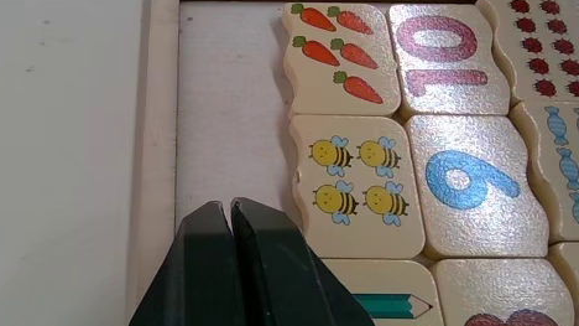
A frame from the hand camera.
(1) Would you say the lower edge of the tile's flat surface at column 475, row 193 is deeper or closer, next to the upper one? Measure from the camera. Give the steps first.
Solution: Normal (right, down, forward): x=0.19, y=-0.42, z=-0.89
Result: Closer
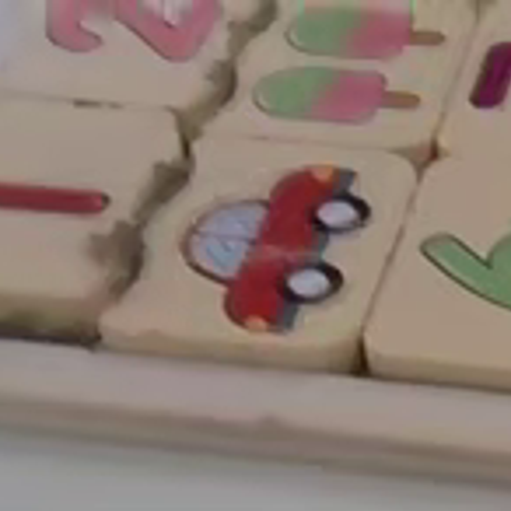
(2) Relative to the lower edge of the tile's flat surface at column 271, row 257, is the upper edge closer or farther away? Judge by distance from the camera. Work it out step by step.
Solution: Normal (right, down, forward): x=-0.13, y=-0.80, z=-0.58
Result: Farther away
